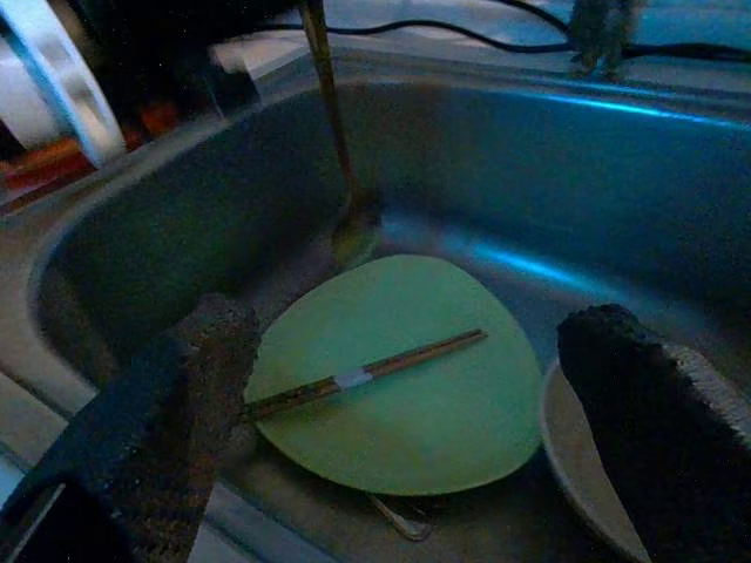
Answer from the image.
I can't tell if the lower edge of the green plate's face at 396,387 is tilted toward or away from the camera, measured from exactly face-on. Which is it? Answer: toward
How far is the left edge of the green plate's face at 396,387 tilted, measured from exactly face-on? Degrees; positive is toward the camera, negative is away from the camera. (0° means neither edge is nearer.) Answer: 0
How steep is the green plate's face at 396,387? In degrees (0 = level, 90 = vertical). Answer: 1 deg
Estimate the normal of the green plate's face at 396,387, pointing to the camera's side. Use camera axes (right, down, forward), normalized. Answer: (-0.03, -0.71, -0.71)
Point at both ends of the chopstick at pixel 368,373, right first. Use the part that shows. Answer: 485,332 and 245,414
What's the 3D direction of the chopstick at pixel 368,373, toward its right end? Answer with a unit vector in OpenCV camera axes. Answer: (0.92, -0.26, 0.29)
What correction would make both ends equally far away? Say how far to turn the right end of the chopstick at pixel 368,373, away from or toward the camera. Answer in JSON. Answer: {"turn": "toward", "degrees": 14}
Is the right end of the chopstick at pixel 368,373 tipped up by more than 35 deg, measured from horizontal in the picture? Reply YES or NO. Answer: NO
